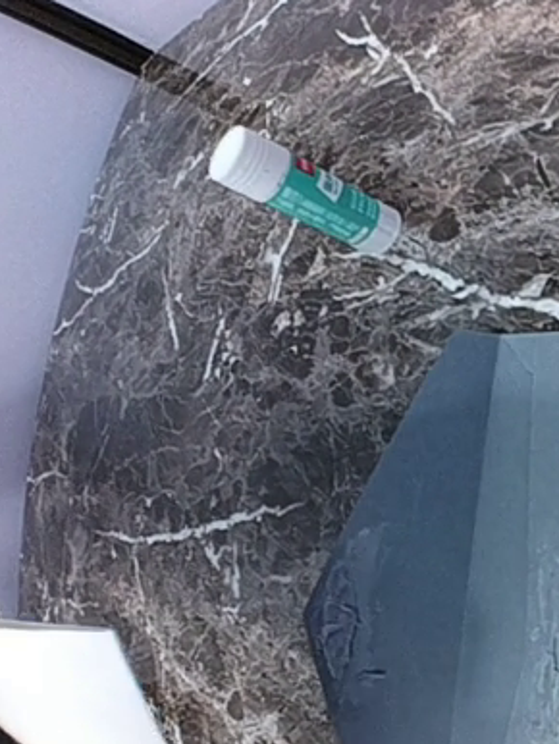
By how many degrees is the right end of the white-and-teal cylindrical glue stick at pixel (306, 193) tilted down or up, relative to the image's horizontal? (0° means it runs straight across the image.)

Down by 28 deg.

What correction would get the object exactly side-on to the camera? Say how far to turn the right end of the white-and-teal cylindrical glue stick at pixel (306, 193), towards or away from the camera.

Turn it towards the camera by 30 deg.

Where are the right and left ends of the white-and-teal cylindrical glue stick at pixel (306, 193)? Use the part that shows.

(395, 241) and (216, 147)

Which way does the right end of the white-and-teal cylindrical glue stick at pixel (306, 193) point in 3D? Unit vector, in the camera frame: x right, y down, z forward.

x=0.80, y=0.23, z=0.55

